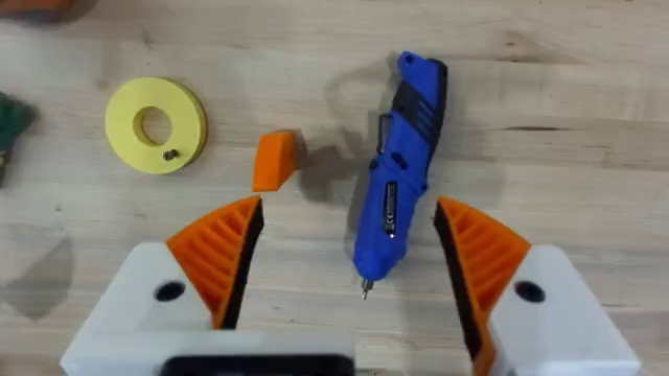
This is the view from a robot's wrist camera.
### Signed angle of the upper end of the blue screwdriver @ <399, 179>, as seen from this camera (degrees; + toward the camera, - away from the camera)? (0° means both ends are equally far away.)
7

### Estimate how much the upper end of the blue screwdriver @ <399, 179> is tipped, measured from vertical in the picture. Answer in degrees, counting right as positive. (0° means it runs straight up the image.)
14

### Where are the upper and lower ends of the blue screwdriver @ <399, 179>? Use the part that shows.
<430, 55> and <368, 300>

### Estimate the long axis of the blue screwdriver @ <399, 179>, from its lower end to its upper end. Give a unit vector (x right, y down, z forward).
x=0.22, y=-0.96, z=-0.17

